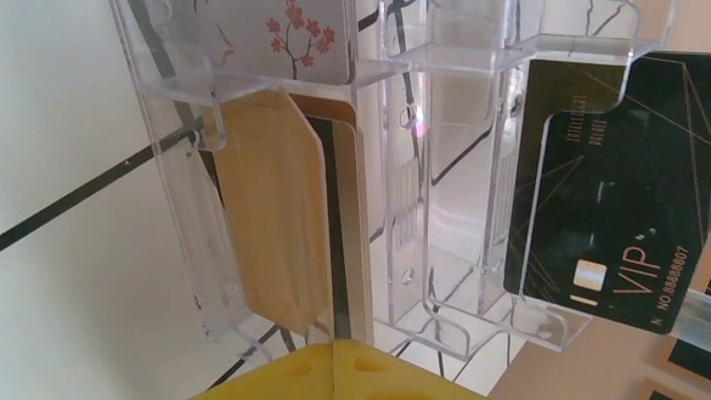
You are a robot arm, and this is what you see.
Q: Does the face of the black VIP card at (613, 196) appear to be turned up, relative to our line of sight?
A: No.
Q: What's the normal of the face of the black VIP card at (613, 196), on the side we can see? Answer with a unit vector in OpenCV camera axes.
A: [-0.41, 0.52, -0.75]
